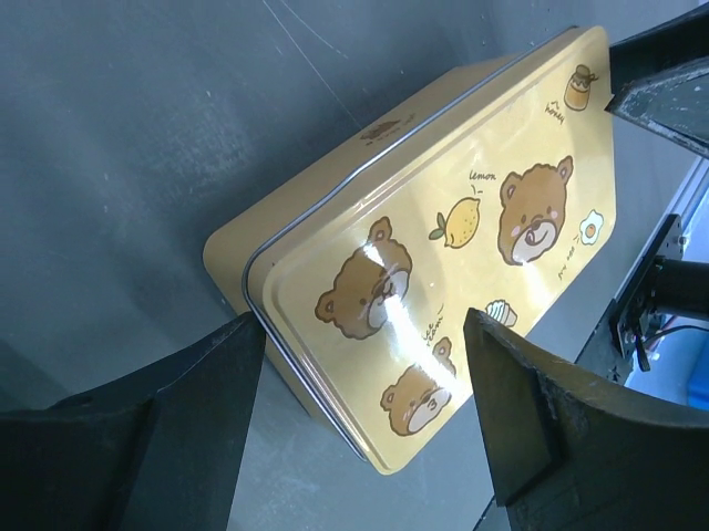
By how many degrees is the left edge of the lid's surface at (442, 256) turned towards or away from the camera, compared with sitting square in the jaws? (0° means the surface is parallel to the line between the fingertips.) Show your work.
Normal (right, down, forward): x=0.55, y=0.23, z=-0.80
Line between the fingertips: x=1.00, y=0.00, z=-0.03
Result: 36° towards the camera

